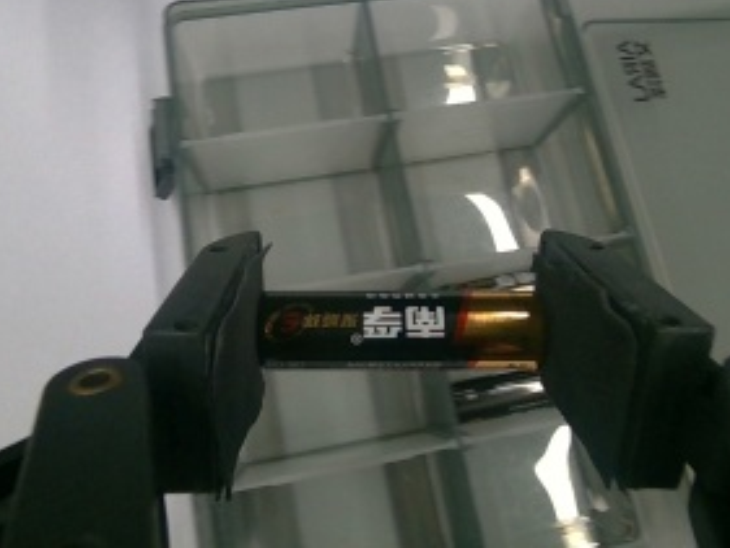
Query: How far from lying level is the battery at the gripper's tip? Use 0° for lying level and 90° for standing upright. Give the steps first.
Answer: Ends: right (542, 333); left (260, 331)
Axis, left to right (right, down, forward): x=1.00, y=0.01, z=0.03
Up: x=0.08, y=-0.19, z=-0.98
Result: 3°
